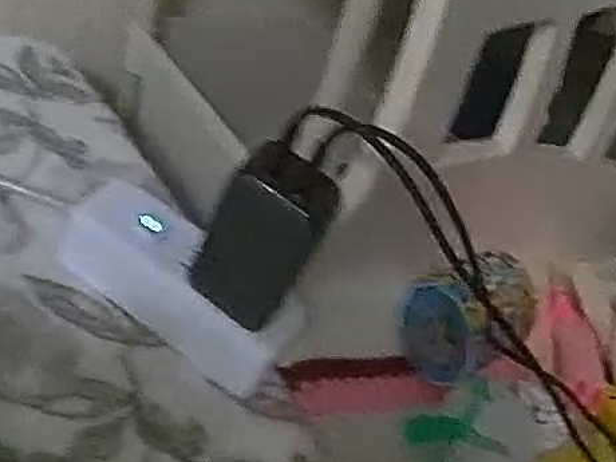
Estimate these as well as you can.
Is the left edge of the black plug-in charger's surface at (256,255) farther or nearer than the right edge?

farther

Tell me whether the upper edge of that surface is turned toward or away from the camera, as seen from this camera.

toward

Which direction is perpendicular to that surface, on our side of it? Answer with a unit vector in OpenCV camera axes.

(-0.33, 0.43, -0.84)

